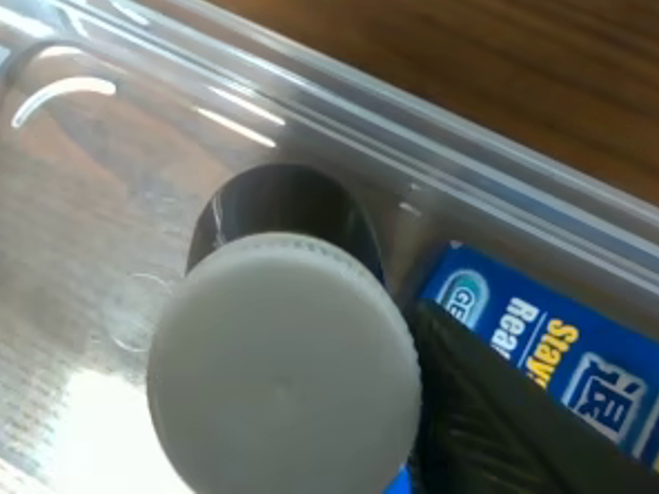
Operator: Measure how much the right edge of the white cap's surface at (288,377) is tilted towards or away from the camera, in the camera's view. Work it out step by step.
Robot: Normal (right, down, forward): x=-0.02, y=0.11, z=-0.99
Result: 4° towards the camera
